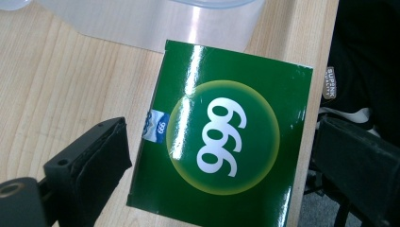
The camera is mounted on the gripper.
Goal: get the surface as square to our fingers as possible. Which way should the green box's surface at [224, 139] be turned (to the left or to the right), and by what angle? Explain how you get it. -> Normal (right, down, forward): [-0.05, -0.12, -0.99]
Fingers: [0.00, -0.32, 0.95]
Result: turn it right by 3 degrees
